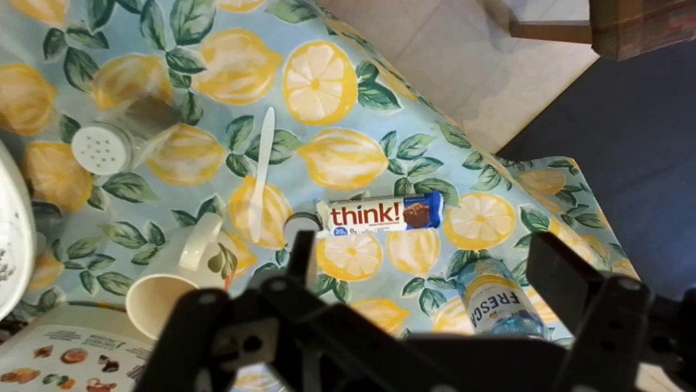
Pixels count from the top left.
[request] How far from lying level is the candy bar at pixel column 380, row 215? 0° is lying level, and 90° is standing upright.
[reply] 1°.
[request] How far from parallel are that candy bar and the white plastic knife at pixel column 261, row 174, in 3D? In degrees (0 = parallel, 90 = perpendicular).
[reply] 71°.
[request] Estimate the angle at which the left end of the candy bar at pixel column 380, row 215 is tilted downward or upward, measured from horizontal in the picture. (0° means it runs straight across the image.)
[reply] 5° downward.
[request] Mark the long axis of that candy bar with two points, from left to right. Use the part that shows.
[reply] column 318, row 220 and column 444, row 209
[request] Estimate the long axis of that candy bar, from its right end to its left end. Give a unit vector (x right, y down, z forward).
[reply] [-0.99, 0.09, 0.05]
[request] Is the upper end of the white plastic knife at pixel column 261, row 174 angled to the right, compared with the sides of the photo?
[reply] Yes.
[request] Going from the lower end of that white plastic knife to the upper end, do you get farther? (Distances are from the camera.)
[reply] No.
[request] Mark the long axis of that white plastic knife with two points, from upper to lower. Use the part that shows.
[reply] column 271, row 107 and column 251, row 242
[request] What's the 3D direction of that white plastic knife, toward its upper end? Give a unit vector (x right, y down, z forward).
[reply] [0.22, -0.89, -0.40]
